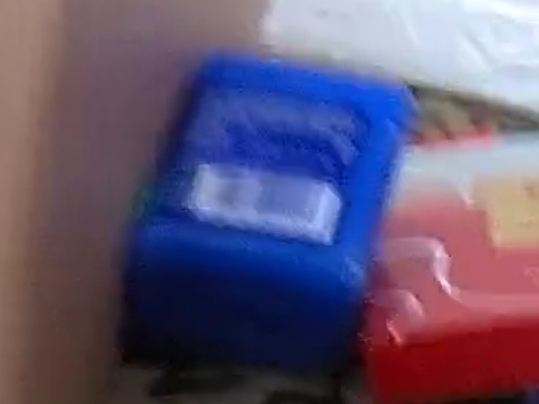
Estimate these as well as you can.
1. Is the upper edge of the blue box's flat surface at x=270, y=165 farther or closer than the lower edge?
farther
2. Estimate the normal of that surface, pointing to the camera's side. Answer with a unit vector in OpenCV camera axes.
(0.06, -0.51, -0.86)
